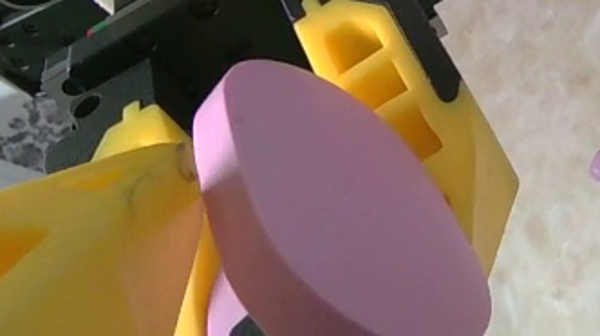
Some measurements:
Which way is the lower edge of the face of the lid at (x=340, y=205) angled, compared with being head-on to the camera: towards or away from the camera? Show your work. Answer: Normal (right, down, forward): x=0.56, y=-0.57, z=-0.60
Result: towards
